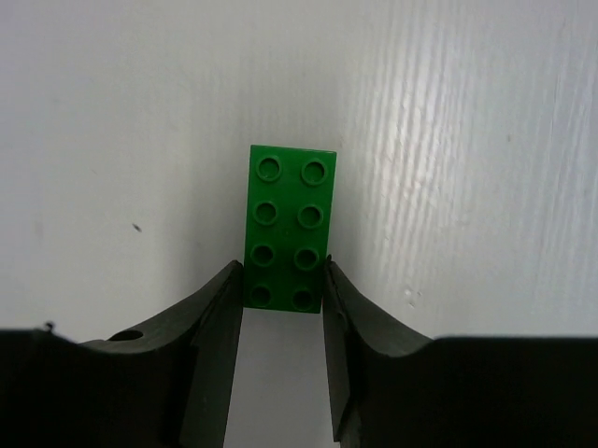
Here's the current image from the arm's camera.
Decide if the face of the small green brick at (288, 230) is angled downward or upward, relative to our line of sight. Downward
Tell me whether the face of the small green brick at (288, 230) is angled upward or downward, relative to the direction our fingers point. Upward
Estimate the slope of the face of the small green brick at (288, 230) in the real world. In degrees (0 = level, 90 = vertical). 6°
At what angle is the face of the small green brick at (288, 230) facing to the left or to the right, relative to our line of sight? To the left by 2°
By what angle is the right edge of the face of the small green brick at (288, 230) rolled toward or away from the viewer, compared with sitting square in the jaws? 0°
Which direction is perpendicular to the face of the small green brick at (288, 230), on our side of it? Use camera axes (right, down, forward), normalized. (-0.01, 0.13, -0.99)
